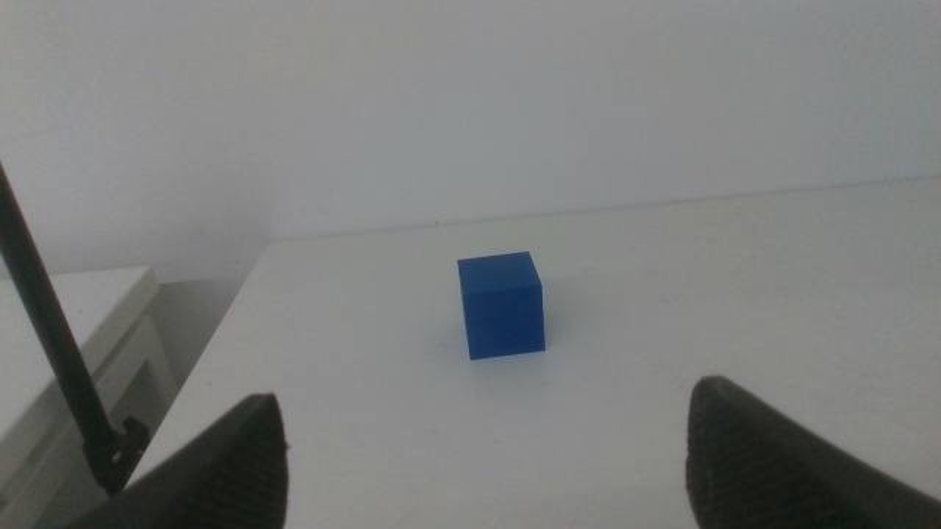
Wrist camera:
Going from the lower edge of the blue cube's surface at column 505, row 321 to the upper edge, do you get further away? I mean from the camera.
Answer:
no
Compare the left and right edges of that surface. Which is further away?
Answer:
right
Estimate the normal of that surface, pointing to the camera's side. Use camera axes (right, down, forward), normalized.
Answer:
[0.11, 0.58, -0.81]
